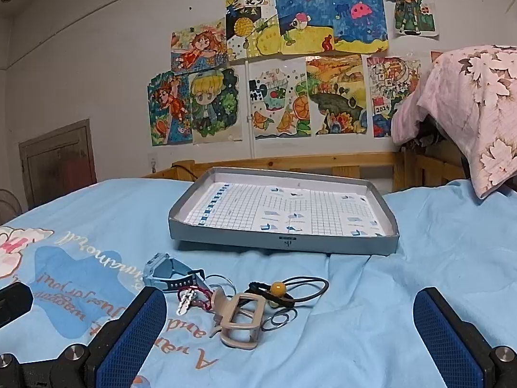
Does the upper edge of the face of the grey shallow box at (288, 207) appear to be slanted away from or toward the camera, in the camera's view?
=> Away
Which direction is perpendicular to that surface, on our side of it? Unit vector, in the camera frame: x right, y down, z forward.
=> x=-0.01, y=-0.90, z=-0.44
